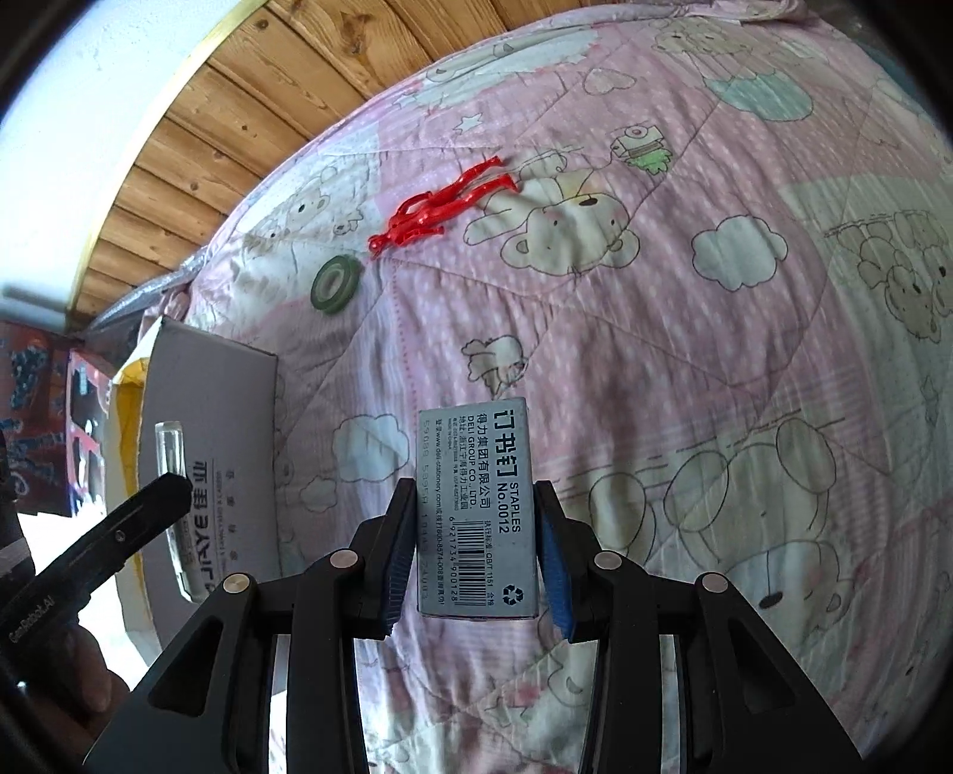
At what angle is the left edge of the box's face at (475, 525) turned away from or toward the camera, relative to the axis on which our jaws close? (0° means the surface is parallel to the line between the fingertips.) Away from the camera by 16 deg.
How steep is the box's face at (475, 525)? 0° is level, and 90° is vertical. 16 deg.
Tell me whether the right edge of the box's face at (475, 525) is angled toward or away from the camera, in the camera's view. Toward the camera.
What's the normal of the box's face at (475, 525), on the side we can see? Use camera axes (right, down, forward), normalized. x=-0.26, y=-0.43, z=-0.87
